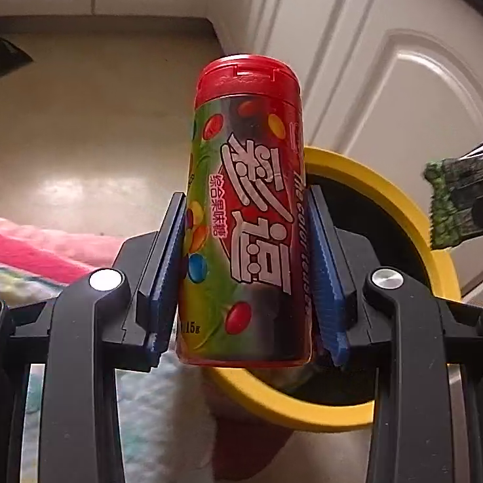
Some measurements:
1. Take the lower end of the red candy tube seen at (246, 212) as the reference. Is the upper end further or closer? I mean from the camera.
further
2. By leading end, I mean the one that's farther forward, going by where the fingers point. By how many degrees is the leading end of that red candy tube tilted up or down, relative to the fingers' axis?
up by 45°
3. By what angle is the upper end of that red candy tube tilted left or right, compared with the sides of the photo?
0°
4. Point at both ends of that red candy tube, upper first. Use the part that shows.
(247, 55) and (245, 367)
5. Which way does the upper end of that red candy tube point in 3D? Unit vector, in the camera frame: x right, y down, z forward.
[0.01, -0.98, 0.19]
